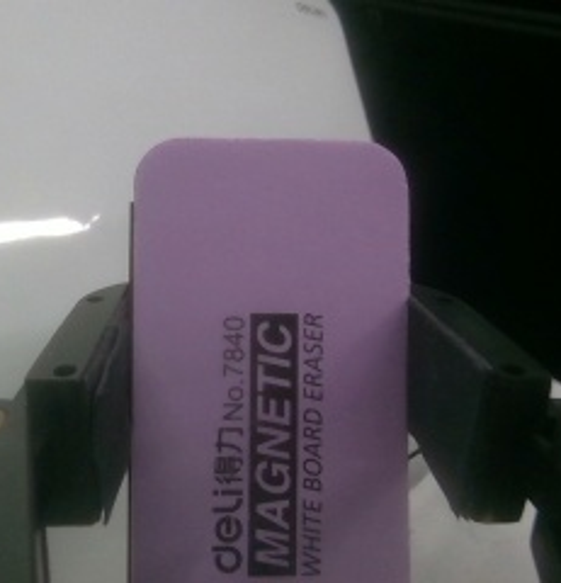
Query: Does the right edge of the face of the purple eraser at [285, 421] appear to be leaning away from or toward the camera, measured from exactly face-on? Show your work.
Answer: Normal (right, down, forward): [0.16, -0.11, -0.98]
Result: Away
